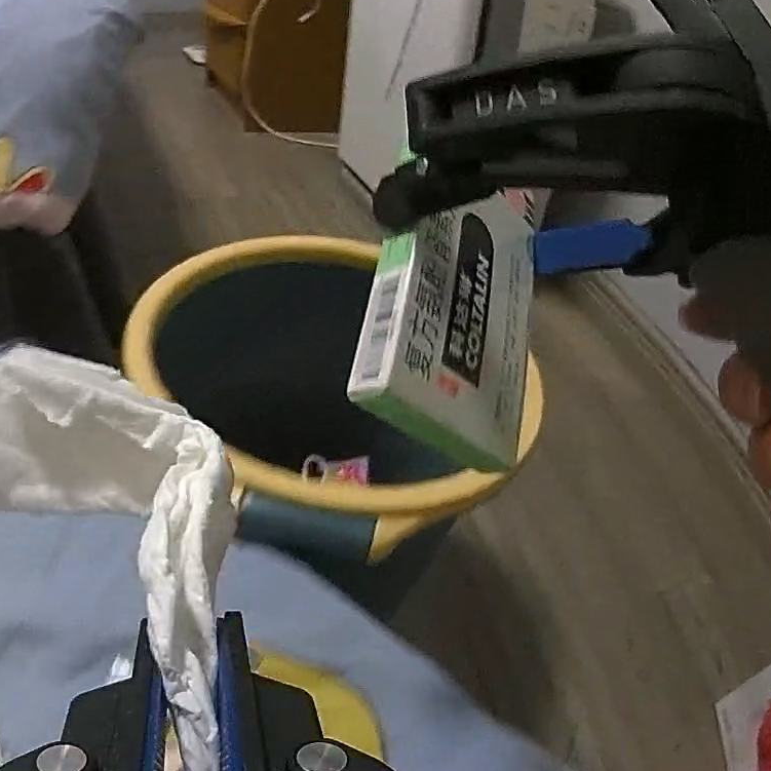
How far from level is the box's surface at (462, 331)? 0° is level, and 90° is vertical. 46 deg
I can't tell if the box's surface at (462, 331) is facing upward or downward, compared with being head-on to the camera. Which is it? upward
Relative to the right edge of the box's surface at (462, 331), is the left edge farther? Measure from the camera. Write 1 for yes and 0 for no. 0
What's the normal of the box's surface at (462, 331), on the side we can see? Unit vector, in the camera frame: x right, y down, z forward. x=0.70, y=-0.12, z=-0.71
